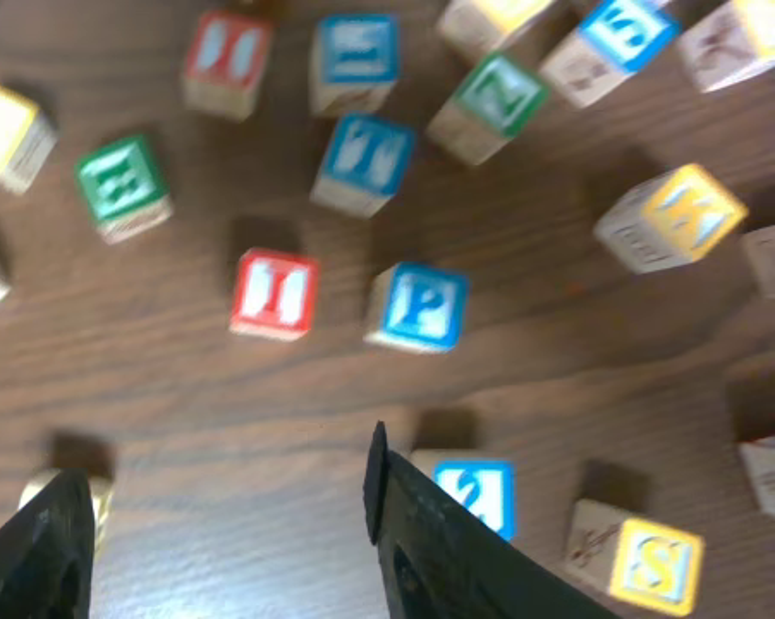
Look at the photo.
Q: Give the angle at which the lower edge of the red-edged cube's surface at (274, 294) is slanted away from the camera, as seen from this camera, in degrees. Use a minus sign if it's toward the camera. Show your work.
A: Normal (right, down, forward): (0.27, -0.09, -0.96)
Result: -7
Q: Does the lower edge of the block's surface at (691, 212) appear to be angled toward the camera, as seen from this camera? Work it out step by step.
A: Normal (right, down, forward): (0.25, -0.09, -0.96)
Result: Yes
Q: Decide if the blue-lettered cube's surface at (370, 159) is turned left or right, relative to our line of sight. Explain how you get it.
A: Normal (right, down, forward): (0.27, -0.10, -0.96)
Result: Right
